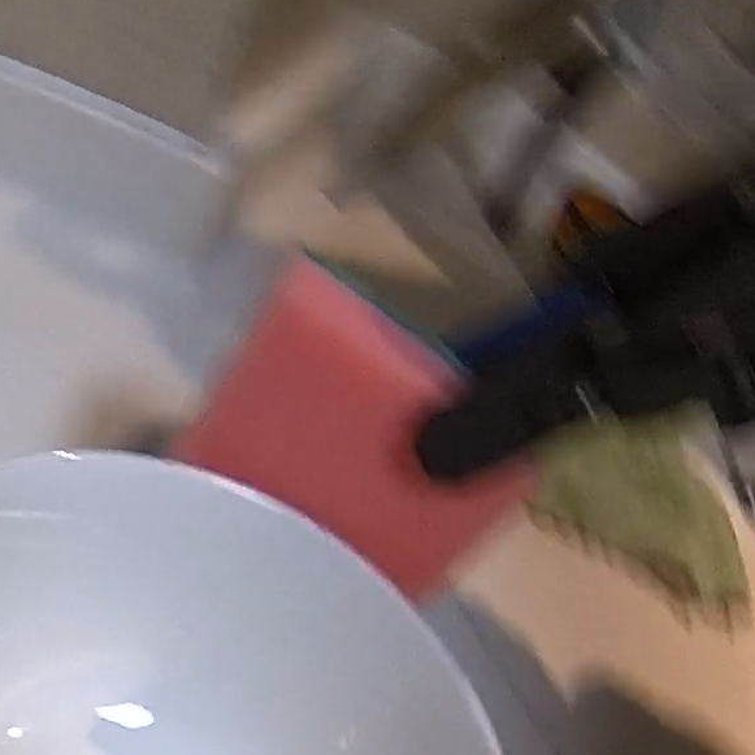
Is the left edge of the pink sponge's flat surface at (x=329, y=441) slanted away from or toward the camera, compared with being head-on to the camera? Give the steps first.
Normal (right, down, forward): x=-0.19, y=0.31, z=-0.93
Result: away
